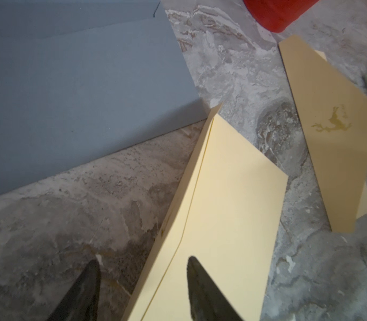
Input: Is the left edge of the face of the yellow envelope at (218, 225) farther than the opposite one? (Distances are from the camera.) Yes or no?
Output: no
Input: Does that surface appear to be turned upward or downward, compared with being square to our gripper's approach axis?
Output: up
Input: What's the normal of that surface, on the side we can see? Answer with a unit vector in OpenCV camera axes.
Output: (0.55, -0.19, -0.81)
